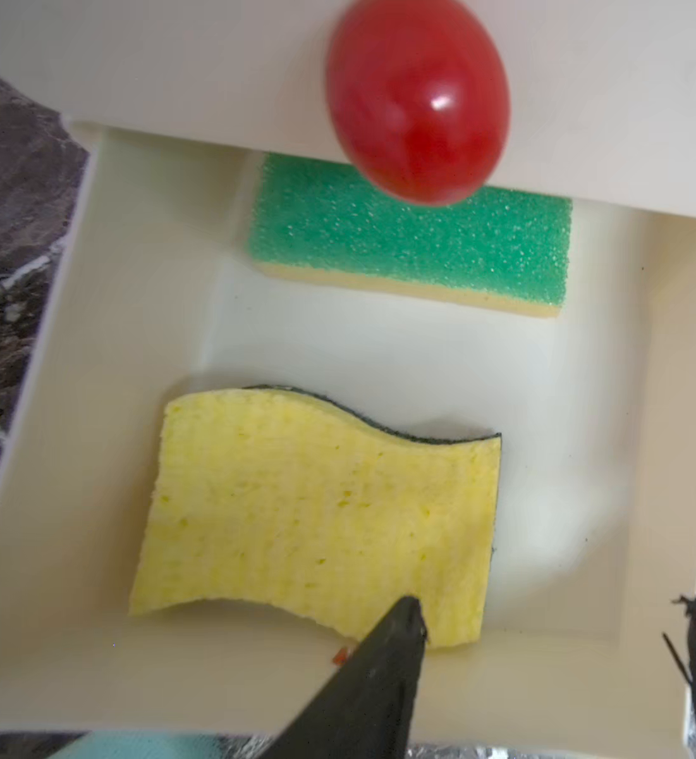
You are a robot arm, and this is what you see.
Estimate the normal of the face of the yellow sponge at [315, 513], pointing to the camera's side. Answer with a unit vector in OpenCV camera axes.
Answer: (-0.29, -0.10, -0.95)
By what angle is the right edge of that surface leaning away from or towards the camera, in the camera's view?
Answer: Towards the camera by 20 deg.
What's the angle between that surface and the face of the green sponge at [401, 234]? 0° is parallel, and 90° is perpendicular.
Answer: 3 deg.
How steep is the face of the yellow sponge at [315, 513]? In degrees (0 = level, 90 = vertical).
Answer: 6 deg.
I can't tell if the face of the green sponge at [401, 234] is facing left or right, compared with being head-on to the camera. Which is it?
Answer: Left.
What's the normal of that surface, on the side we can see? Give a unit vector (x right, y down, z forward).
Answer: (-0.30, -0.05, -0.95)
